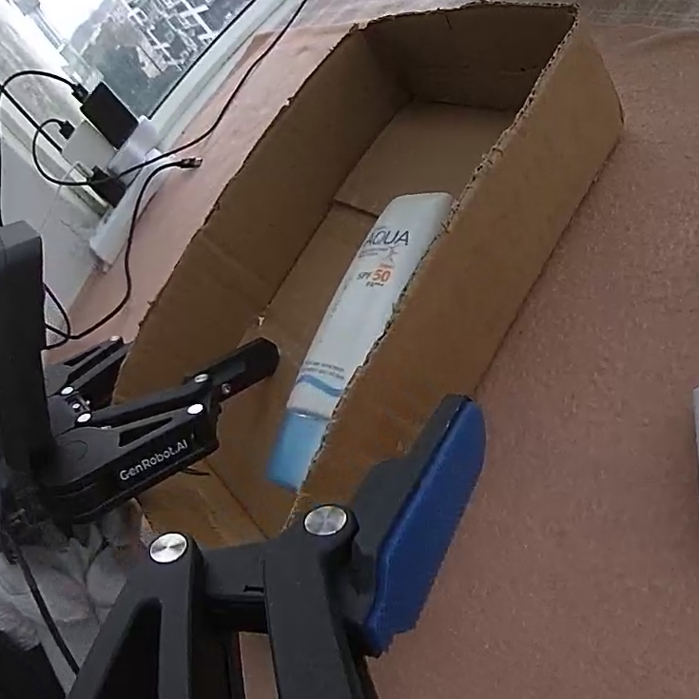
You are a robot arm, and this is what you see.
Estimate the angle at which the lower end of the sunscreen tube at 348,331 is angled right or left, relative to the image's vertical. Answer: 27° left
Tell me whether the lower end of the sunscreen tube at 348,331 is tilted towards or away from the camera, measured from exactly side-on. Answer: towards
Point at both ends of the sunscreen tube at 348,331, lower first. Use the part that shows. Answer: 277,483 and 432,183
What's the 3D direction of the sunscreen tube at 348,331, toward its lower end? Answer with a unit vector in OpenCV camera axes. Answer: [-0.46, 0.85, -0.24]
